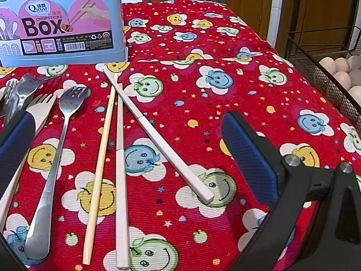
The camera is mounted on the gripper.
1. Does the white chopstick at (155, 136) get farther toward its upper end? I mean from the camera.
yes
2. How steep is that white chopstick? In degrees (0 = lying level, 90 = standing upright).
2 degrees
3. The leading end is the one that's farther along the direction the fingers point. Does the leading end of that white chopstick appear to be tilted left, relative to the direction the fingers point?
yes
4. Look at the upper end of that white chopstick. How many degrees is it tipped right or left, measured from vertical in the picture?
39 degrees left
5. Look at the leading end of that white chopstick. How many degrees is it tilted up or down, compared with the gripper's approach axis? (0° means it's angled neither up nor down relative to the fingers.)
10 degrees up
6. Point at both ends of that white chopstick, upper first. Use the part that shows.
(102, 68) and (211, 201)
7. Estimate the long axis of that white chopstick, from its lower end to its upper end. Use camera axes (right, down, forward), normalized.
(-0.59, -0.64, 0.49)
